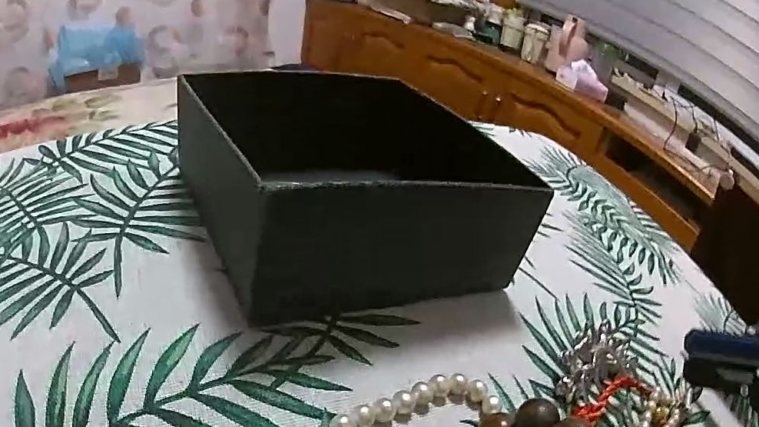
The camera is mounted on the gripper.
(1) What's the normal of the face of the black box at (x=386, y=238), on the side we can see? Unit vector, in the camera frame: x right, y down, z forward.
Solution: [0.47, 0.55, -0.69]
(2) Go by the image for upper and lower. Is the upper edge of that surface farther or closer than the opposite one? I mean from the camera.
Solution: Closer.
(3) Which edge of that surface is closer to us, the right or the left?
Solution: The left edge.
